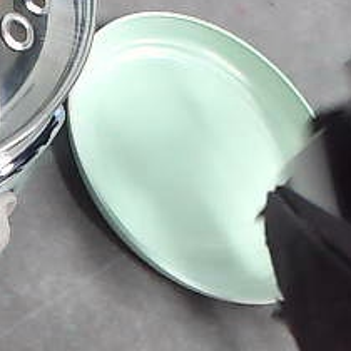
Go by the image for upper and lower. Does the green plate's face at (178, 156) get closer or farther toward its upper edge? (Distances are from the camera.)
Farther.
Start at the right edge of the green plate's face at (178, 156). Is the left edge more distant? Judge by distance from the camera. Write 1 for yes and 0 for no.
0
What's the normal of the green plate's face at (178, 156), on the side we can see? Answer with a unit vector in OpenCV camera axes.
x=0.52, y=-0.44, z=-0.73
